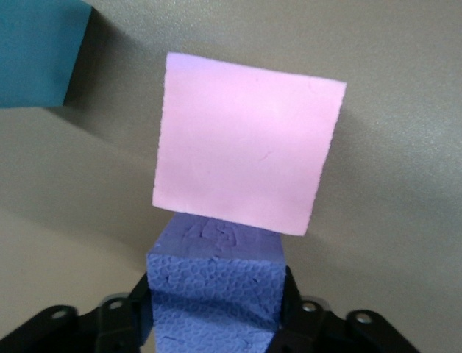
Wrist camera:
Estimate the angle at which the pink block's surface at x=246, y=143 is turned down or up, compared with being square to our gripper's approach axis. 11° down
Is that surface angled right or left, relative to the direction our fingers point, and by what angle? 5° left
